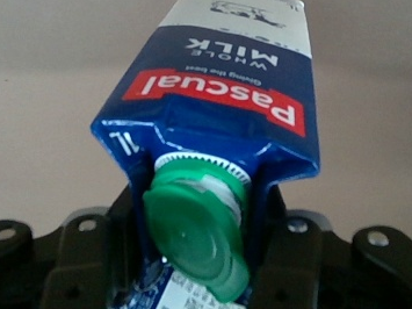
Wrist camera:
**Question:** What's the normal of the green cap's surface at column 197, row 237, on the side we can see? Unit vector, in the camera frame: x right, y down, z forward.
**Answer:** [-0.46, 0.49, -0.74]

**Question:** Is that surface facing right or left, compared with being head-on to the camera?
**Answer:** left

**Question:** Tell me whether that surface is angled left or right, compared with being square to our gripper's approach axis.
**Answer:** left

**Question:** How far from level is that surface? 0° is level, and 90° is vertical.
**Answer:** 22°

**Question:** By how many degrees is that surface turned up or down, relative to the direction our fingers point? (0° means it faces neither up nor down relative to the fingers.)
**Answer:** down by 13°

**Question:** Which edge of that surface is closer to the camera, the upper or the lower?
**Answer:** the upper edge

